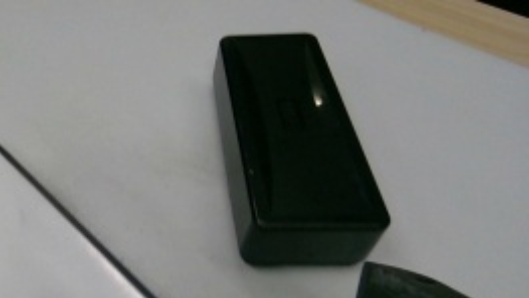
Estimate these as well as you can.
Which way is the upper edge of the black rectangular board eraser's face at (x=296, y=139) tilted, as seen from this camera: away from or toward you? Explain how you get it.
Normal (right, down, forward): x=0.18, y=-0.70, z=-0.69
Result: Away
